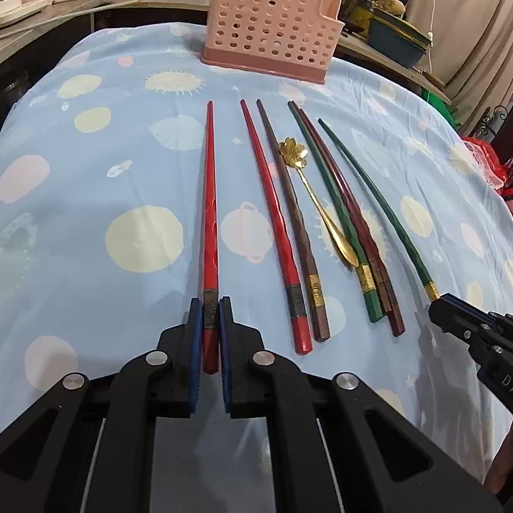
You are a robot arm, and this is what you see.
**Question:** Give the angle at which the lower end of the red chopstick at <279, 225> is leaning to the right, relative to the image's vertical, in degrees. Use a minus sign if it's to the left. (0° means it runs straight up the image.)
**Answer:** 14

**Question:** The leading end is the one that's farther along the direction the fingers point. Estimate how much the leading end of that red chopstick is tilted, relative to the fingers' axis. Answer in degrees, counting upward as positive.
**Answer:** 42

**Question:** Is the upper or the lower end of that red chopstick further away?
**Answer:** Upper.

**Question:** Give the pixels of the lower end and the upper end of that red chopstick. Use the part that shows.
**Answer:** <306, 353> and <241, 100>

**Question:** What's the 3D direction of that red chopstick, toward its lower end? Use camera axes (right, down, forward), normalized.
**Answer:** (0.16, 0.88, -0.45)

